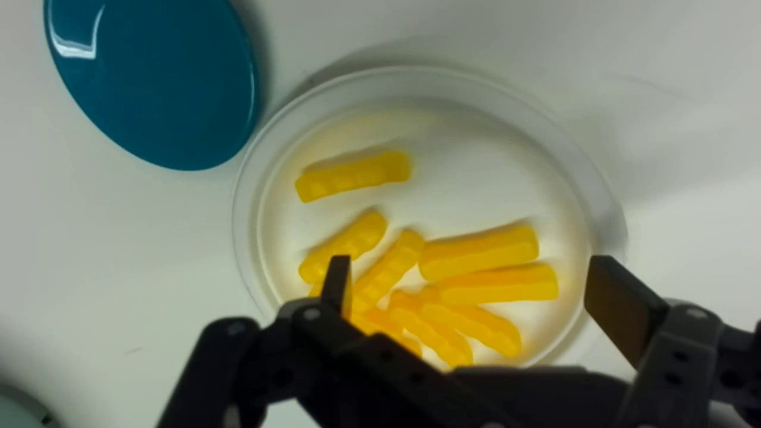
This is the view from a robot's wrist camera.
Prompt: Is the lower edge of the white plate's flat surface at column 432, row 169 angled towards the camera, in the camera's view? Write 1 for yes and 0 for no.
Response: 0

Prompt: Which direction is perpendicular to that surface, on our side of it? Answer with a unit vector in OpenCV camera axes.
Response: (-0.21, 0.45, -0.87)

